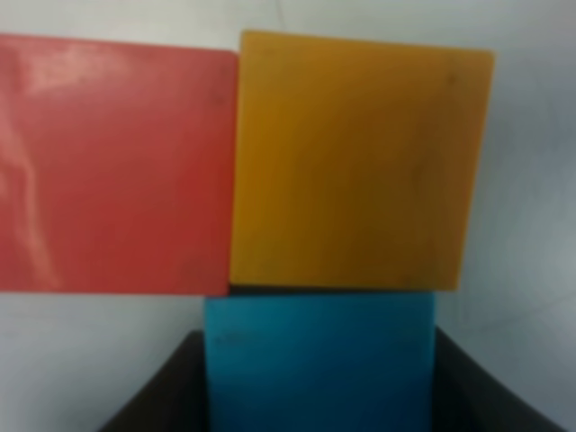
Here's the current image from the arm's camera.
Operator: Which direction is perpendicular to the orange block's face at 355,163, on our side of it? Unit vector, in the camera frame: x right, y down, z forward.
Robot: [0.05, 0.19, -0.98]
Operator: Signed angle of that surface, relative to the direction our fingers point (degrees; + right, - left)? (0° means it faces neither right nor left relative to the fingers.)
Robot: 1
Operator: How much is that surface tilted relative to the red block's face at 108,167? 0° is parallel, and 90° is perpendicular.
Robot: 1 deg
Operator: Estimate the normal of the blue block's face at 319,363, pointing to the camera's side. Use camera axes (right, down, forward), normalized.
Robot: [0.07, 0.14, -0.99]
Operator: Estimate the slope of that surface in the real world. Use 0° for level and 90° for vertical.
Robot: 4 deg
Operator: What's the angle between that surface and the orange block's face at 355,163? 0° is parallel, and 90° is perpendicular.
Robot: 3 deg
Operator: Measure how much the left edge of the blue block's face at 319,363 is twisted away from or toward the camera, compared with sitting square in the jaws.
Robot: Toward by 2 deg
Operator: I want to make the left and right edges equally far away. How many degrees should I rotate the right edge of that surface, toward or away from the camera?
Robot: Turn it toward the camera by 8 deg
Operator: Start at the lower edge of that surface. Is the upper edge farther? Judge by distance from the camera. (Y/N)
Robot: N
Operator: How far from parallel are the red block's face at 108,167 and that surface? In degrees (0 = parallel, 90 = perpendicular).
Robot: 3 deg
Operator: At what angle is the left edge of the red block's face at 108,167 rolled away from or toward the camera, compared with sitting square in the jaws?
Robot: Toward by 1 deg
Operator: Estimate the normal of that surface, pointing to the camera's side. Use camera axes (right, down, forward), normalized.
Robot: [0.04, 0.19, -0.98]
